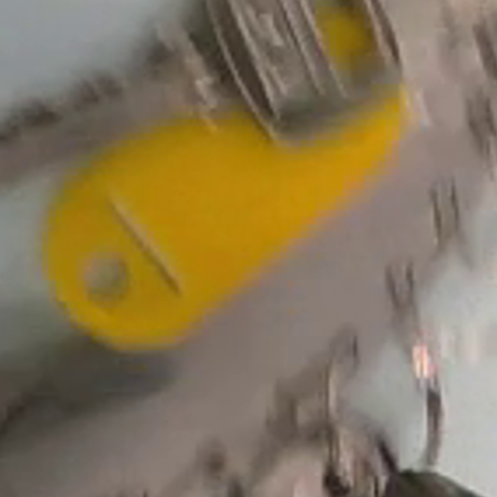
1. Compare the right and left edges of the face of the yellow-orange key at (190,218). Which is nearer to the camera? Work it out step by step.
Normal (right, down, forward): (0.44, 0.23, -0.87)
Result: Left
